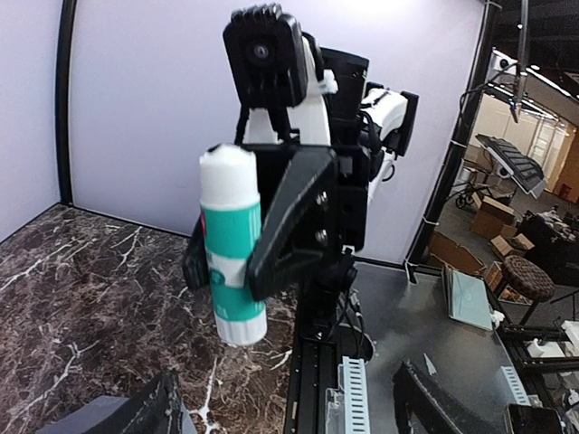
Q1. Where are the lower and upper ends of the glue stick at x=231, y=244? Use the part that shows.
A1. x=237, y=345 and x=228, y=143

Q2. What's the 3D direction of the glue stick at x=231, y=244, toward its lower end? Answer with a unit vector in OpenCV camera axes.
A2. x=-0.03, y=0.94, z=0.33

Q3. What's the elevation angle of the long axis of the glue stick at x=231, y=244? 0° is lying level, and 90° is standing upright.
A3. 78 degrees.

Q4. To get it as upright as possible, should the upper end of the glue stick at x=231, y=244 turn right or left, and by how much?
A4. Turn it 8 degrees right.

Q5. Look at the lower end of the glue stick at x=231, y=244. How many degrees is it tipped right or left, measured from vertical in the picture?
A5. 2 degrees right.

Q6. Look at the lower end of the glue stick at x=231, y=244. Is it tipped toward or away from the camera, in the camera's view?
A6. Away from the camera.

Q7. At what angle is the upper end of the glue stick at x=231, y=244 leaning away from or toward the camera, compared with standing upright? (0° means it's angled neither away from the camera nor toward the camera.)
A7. 9 degrees away from the camera.

